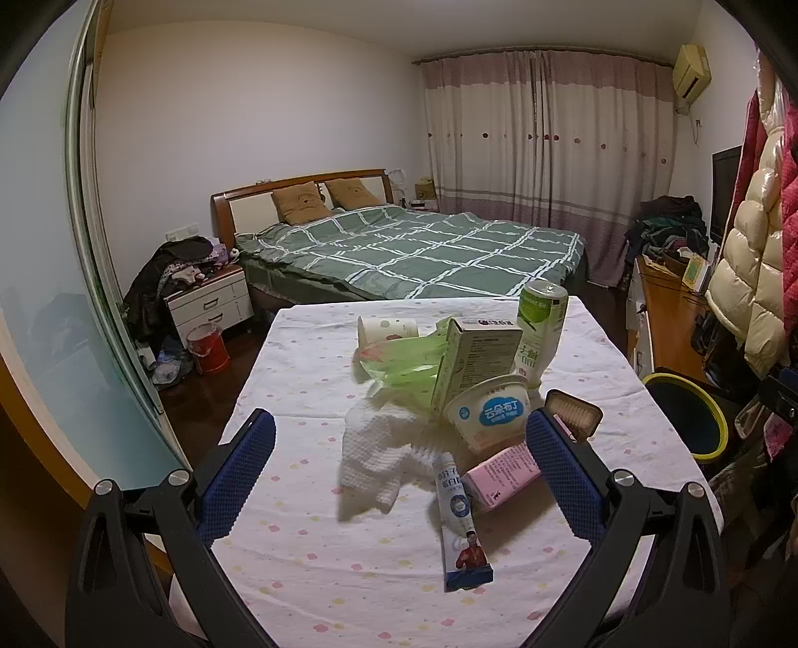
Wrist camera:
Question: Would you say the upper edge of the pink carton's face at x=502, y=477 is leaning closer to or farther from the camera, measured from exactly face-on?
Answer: Farther.

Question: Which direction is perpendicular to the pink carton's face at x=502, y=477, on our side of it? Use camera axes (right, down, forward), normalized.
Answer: [0.02, -0.81, -0.59]

